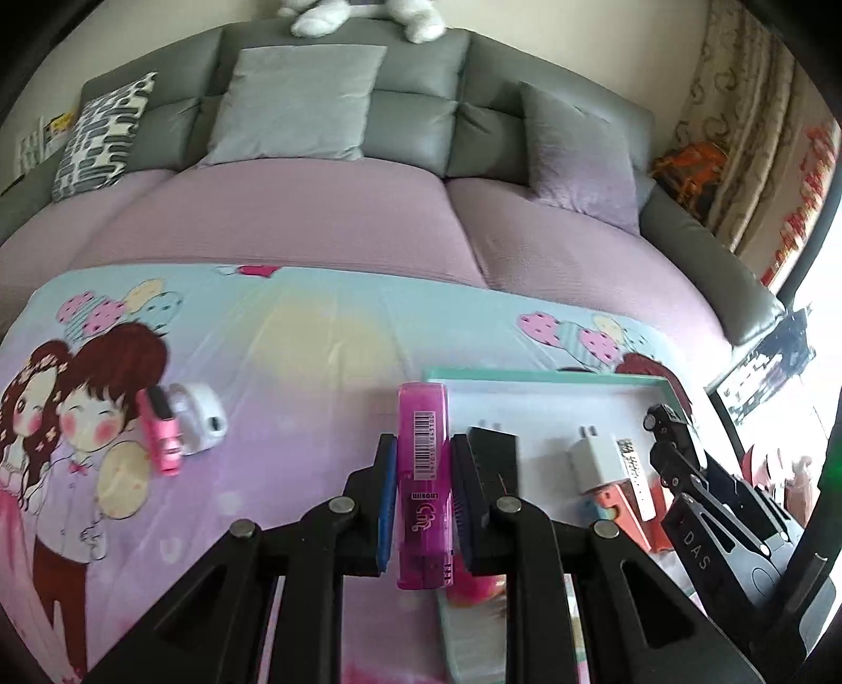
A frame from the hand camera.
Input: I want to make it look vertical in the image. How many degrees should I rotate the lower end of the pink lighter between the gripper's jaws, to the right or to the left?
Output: Turn it 1° left.
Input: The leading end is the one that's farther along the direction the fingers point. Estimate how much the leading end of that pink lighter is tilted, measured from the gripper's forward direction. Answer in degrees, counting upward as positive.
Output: 51
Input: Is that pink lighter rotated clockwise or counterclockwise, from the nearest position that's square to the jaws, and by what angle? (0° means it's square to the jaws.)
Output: 1° CCW.
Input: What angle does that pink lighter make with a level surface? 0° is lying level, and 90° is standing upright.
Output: 16°.
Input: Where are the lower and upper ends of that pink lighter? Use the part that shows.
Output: (428, 589) and (424, 382)
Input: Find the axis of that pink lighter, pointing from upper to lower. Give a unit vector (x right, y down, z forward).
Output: [0.02, 0.89, -0.45]
